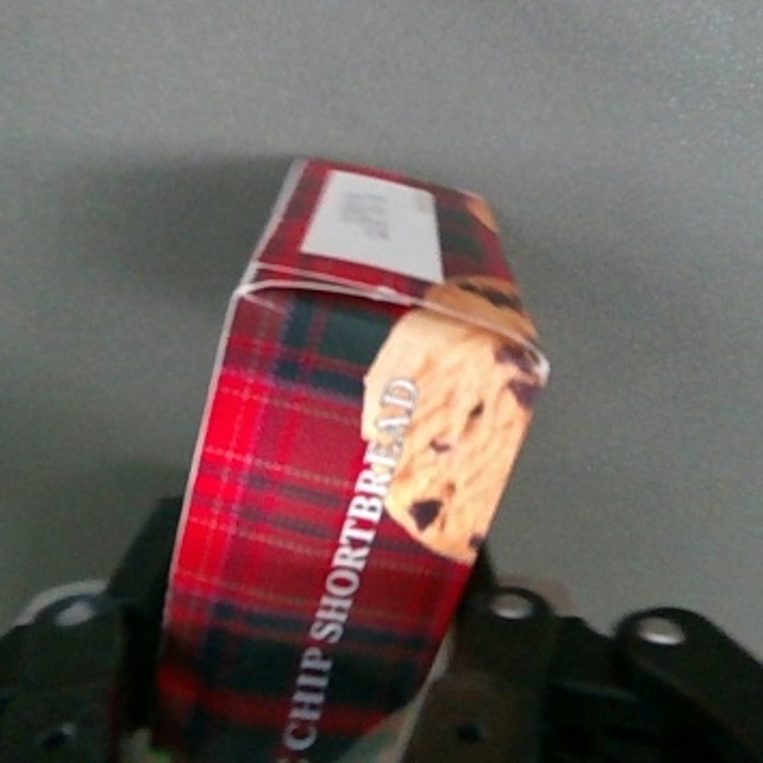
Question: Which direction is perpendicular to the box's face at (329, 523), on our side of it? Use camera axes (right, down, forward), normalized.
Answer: x=0.07, y=0.36, z=-0.93

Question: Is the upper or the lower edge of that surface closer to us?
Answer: upper

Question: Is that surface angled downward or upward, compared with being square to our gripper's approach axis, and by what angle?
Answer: 4° down

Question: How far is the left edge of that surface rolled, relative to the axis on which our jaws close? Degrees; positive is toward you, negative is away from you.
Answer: 3

